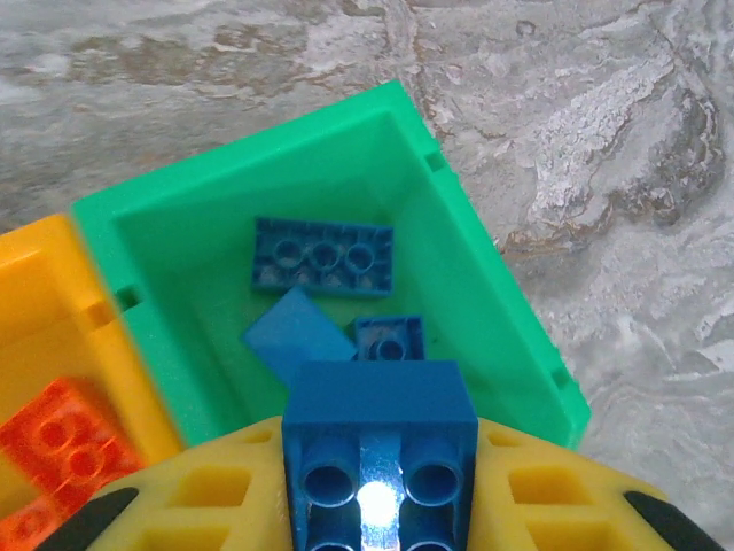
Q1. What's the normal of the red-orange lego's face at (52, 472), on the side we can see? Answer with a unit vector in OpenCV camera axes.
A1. [0.18, -0.19, -0.97]

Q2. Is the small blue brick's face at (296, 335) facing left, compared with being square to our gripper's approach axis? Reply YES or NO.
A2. NO

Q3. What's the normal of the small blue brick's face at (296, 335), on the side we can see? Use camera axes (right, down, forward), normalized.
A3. [0.22, -0.19, -0.96]

